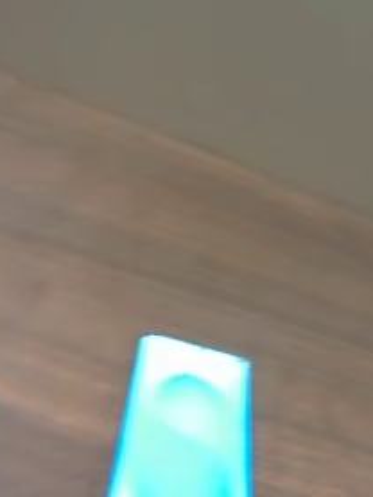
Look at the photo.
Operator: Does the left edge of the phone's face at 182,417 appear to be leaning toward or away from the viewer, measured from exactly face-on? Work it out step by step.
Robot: Normal (right, down, forward): [0.31, -0.78, -0.55]
Result: Toward the viewer.
